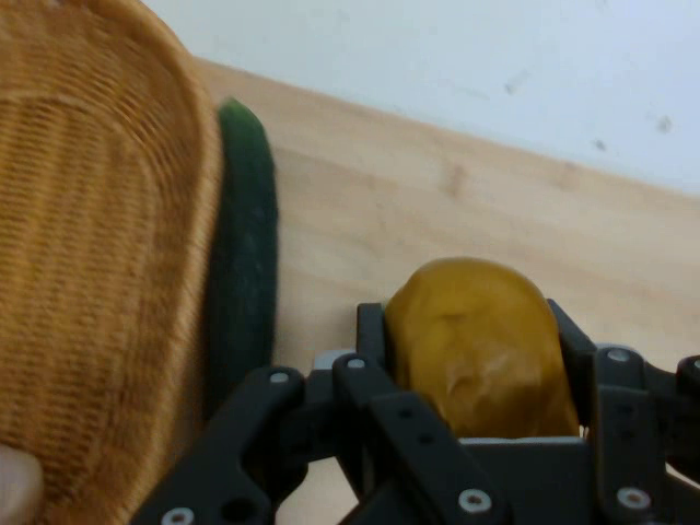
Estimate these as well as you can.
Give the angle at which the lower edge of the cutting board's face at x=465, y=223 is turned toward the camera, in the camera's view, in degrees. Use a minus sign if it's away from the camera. 21
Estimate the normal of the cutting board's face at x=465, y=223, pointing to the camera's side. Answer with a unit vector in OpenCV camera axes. [0.04, -0.30, -0.95]
